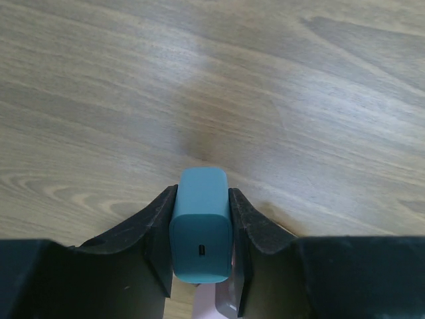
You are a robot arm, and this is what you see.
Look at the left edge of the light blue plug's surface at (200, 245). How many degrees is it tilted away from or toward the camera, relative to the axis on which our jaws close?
0 deg
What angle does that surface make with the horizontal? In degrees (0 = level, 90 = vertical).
6 deg
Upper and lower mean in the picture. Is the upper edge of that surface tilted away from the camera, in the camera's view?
no
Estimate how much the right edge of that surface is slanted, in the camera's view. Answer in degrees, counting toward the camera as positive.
4
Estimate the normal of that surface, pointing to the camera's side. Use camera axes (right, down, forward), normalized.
(-0.01, 0.30, -0.95)
